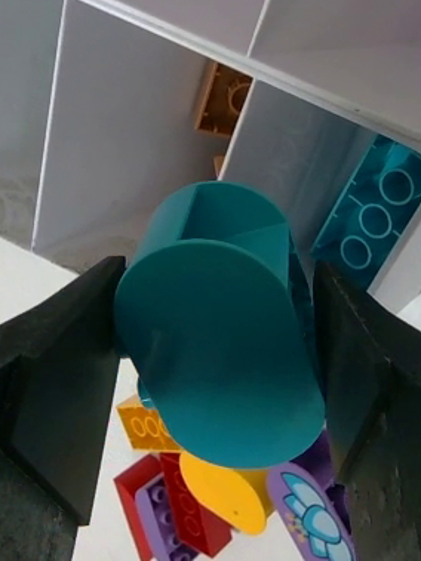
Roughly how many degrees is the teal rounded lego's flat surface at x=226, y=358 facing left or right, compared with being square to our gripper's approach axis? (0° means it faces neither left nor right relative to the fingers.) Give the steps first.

Normal (right, down, forward): [-0.18, 0.50, -0.84]
Fingers: [0.04, -0.84, 0.53]
Result: left by 8°

